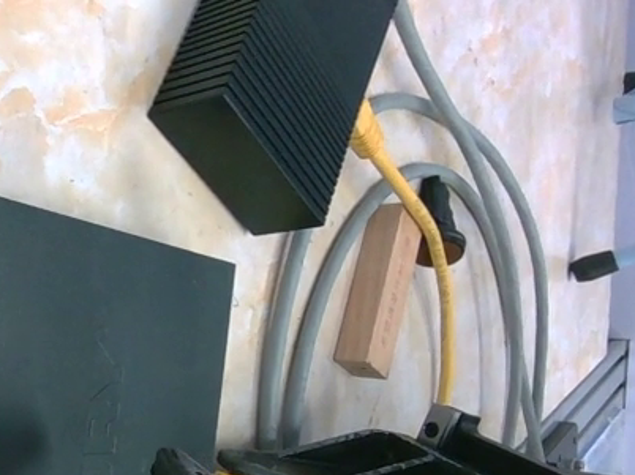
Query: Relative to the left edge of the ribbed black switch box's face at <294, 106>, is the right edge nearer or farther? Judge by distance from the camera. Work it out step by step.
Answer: Normal (right, down, forward): [0.88, -0.04, -0.47]
Result: farther
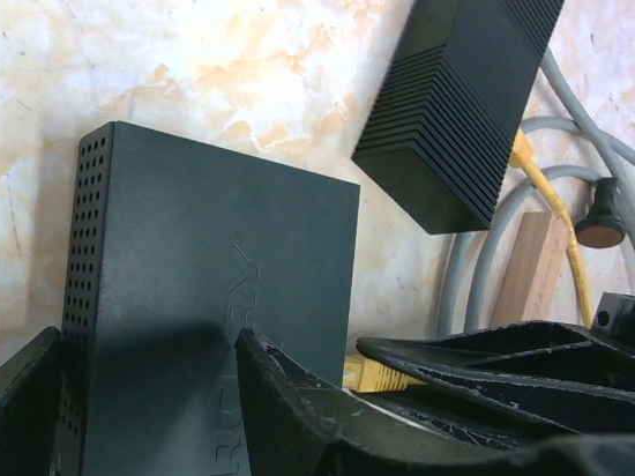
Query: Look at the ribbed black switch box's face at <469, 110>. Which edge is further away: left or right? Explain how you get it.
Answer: Normal (right, down, forward): [0.74, -0.02, -0.68]
Result: right
